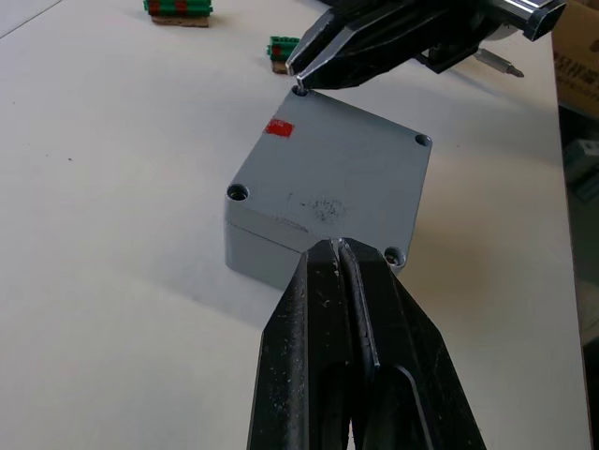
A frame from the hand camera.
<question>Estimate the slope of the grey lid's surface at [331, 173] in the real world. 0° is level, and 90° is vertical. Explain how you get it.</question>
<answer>Normal (right, down, forward): (0.14, -0.49, -0.86)
Up: (0.18, -0.52, -0.83)
Result: 4°</answer>
